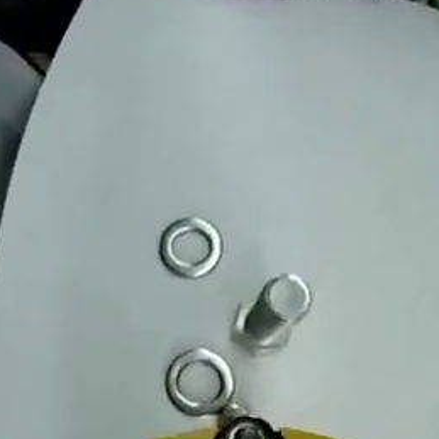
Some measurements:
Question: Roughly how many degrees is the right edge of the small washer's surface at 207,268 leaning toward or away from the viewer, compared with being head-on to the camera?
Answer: 1 degree away from the viewer.

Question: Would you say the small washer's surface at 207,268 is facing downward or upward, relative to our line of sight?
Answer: Upward.

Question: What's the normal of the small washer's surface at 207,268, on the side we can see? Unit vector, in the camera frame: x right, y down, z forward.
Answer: [0.05, -0.47, -0.88]

